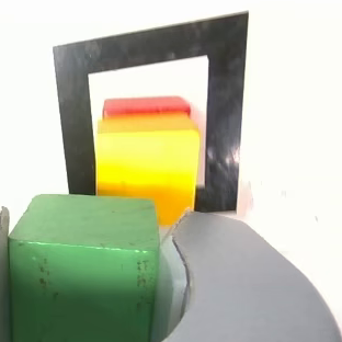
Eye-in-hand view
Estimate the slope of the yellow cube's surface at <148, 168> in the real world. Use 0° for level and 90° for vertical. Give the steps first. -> Normal (right, down, forward): [0.07, 0.25, -0.97]
Up: [0.13, 0.29, -0.95]
Result: 4°
